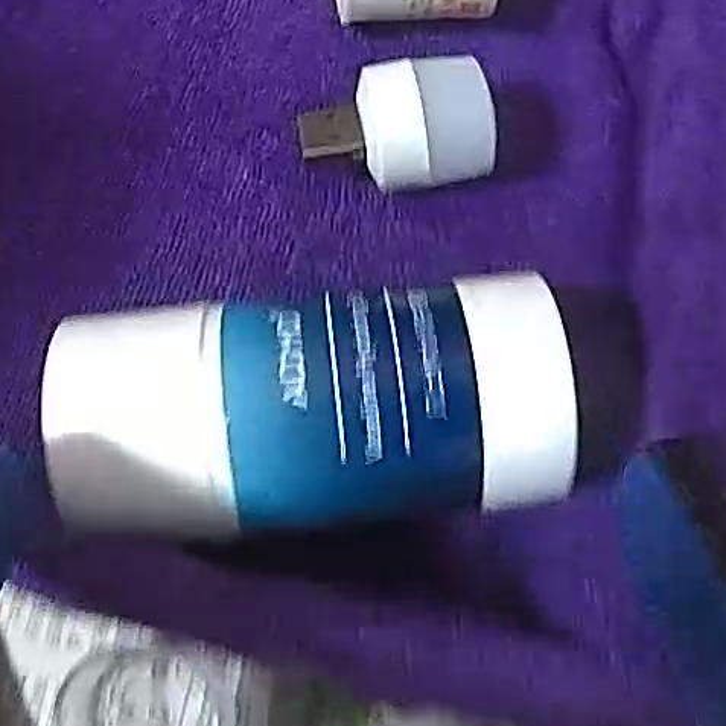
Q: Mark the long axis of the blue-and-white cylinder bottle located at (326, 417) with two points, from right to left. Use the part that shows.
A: (612, 382) and (39, 437)
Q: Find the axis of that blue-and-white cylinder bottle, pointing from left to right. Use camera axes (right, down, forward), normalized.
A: x=0.99, y=-0.10, z=0.03
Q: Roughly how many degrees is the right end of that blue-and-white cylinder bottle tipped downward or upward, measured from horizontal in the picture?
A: 6° up
